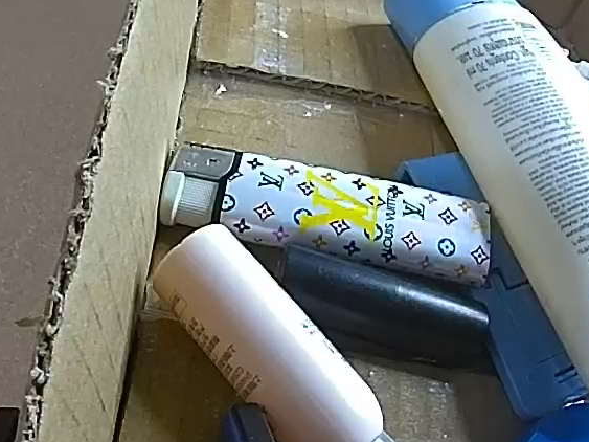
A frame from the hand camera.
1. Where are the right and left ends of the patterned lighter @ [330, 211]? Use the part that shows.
[494, 248] and [165, 178]
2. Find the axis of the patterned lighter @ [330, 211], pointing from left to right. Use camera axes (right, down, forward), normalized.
[0.98, 0.20, 0.00]
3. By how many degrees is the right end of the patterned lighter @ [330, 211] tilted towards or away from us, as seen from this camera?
Away from us by 3 degrees.
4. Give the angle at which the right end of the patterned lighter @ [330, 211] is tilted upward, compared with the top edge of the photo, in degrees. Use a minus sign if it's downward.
-12
